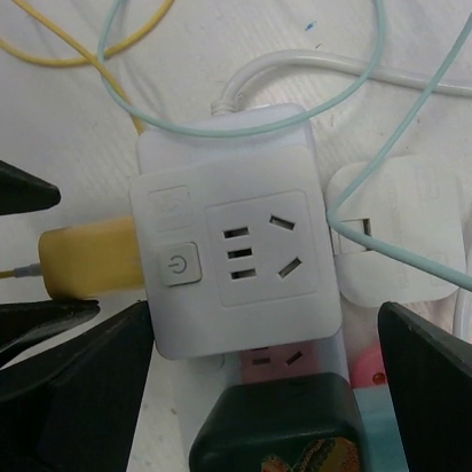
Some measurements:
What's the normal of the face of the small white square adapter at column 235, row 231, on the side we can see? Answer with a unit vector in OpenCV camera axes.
x=-0.19, y=-0.02, z=-0.98
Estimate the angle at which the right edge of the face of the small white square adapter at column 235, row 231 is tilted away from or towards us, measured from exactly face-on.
11 degrees towards
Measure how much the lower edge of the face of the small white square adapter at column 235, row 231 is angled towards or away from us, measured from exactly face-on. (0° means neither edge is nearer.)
2 degrees towards
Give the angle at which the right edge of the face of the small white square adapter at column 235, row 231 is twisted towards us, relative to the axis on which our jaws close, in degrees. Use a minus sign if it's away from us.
6
